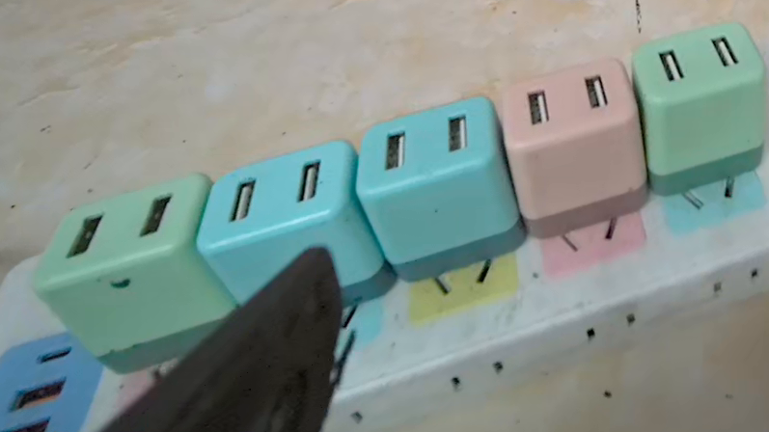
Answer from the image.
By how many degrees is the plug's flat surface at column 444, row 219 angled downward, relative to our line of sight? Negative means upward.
55
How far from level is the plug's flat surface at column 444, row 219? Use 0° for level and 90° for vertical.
89 degrees
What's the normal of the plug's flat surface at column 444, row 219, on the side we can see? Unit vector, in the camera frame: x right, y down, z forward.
x=-0.01, y=0.81, z=-0.59
